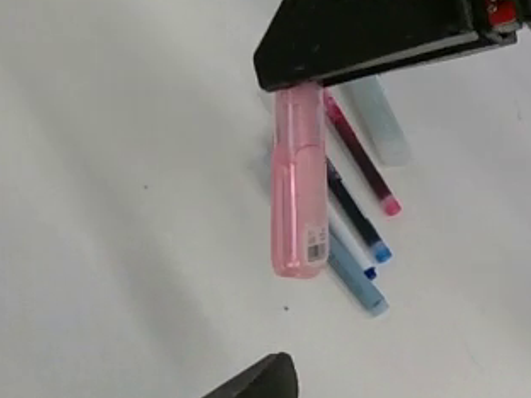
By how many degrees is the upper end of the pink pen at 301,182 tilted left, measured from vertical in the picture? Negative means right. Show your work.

Ends: upper 298,83; lower 304,278
Result: 2

